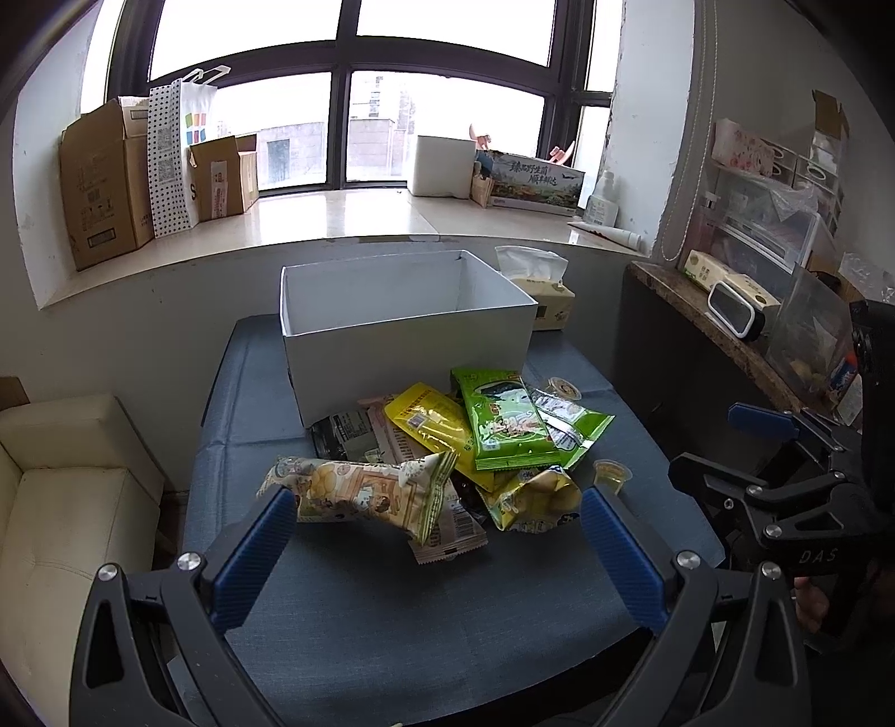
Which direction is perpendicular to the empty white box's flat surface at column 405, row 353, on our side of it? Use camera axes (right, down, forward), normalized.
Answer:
[0.38, 0.60, -0.70]
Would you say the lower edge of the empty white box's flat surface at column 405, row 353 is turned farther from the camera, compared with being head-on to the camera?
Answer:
yes
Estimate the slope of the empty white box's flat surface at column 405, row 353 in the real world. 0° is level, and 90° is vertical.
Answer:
90 deg
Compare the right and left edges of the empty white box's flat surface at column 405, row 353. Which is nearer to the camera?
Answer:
left
